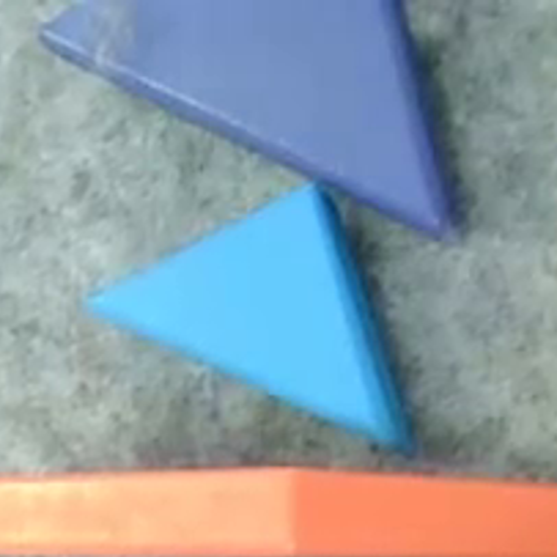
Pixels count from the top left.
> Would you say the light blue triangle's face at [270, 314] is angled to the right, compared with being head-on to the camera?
no
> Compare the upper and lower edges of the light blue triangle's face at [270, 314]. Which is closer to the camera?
lower
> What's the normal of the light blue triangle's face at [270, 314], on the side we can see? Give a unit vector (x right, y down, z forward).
x=-0.39, y=-0.30, z=-0.87
